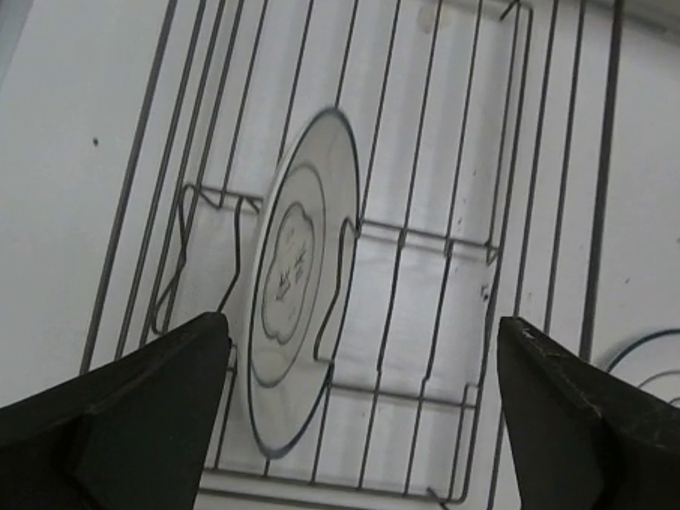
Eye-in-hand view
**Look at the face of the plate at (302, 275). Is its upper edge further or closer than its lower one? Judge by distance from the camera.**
Closer

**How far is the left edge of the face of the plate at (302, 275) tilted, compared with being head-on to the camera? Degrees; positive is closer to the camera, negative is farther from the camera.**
64

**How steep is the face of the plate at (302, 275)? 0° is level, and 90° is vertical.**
61 degrees

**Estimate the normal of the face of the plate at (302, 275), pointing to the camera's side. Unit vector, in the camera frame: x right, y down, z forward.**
(0.91, 0.18, -0.37)

